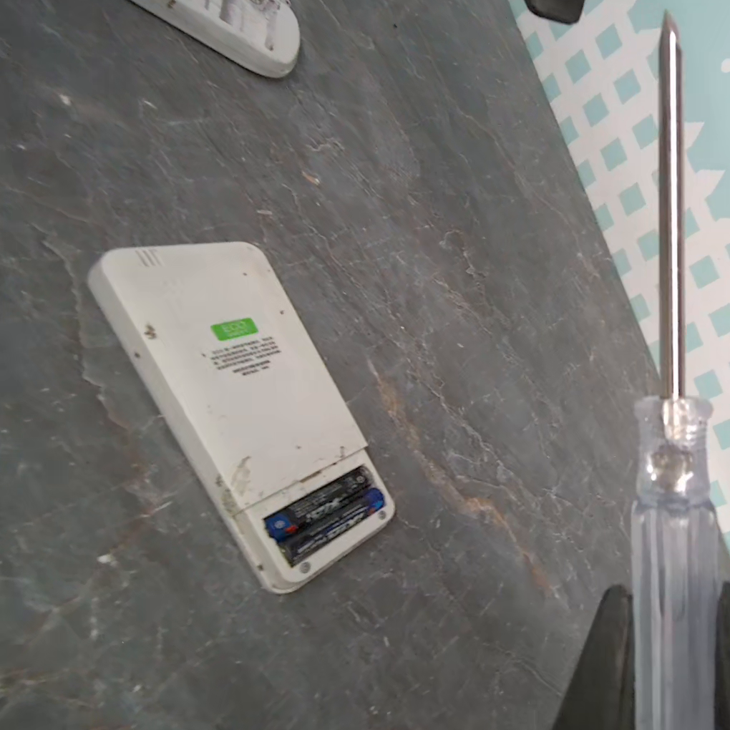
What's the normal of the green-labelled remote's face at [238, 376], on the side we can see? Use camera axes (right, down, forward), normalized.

x=0.51, y=-0.37, z=-0.78

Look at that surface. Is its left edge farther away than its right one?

No.

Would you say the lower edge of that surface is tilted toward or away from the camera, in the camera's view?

Toward.

